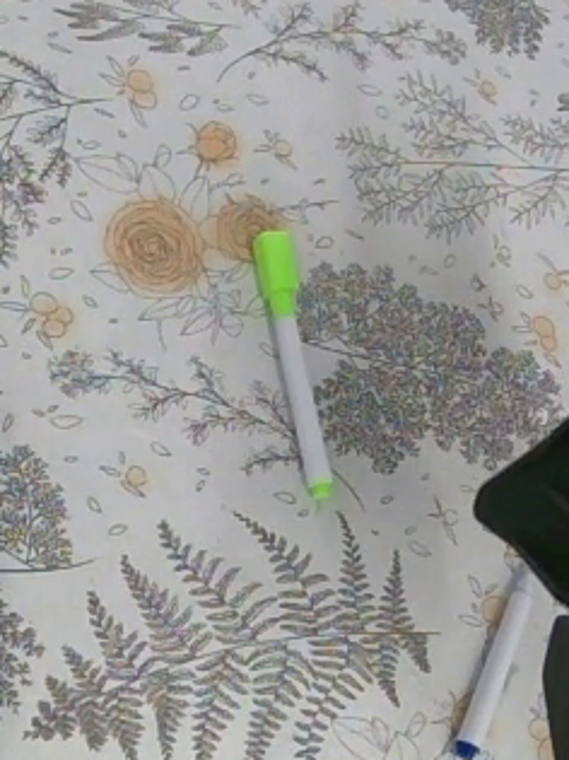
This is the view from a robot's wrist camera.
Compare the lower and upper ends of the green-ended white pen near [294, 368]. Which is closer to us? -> Lower
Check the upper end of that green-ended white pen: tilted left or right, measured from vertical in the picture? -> Left
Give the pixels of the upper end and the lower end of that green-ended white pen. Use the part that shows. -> [267, 231] and [320, 500]
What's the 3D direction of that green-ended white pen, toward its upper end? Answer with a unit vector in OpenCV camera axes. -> (-0.19, -0.96, 0.23)
